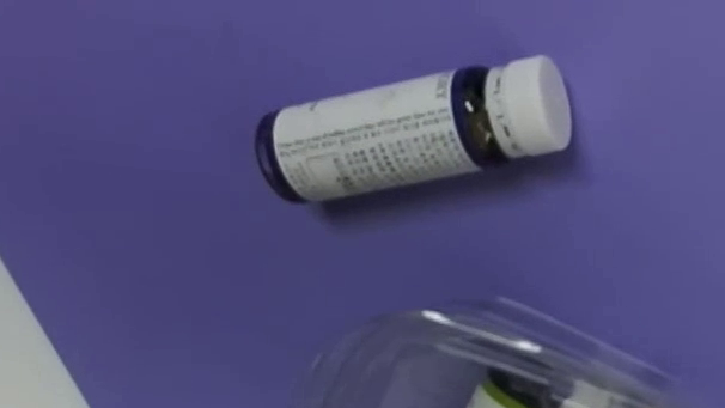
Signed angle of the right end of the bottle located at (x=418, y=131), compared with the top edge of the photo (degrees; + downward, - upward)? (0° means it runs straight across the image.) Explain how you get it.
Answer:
Ends: right (x=568, y=97); left (x=259, y=166)
Result: -13
